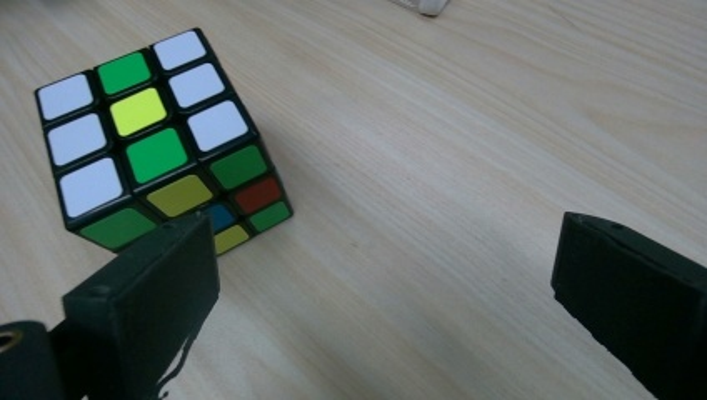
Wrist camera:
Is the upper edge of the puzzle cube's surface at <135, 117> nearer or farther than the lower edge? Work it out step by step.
Normal (right, down, forward): x=-0.05, y=-0.44, z=-0.90
Result: Farther
